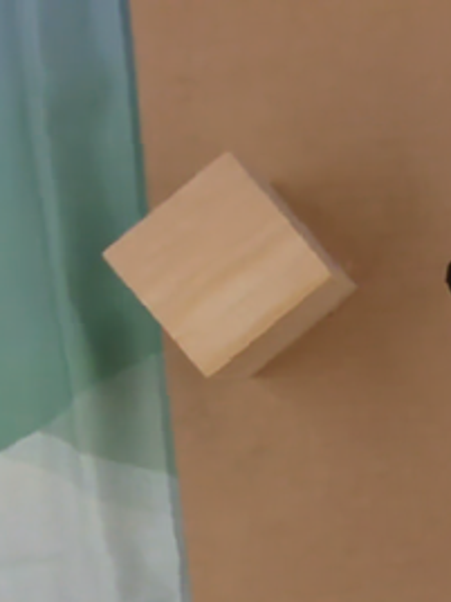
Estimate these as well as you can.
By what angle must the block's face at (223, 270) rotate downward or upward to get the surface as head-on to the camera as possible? Turn it down by 6°.
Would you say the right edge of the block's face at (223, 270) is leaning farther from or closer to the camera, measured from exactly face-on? Closer.
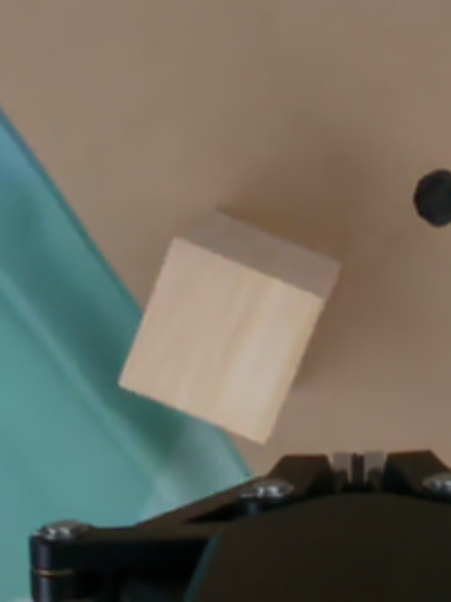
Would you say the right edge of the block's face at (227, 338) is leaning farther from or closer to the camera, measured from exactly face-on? Closer.
